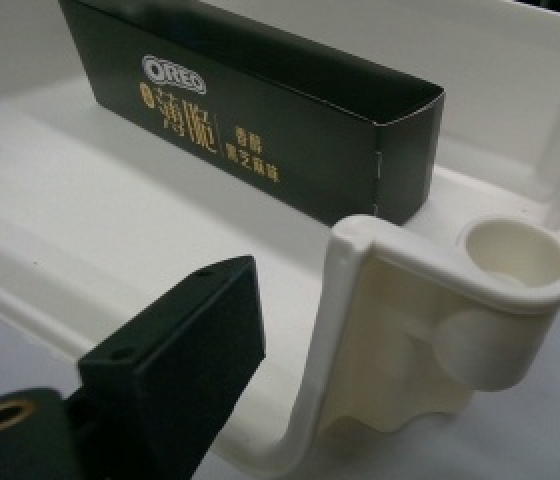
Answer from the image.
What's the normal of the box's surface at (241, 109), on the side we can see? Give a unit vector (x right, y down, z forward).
x=-0.70, y=0.51, z=-0.50
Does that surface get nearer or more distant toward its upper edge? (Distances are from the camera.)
Nearer.
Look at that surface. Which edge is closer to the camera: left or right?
Right.
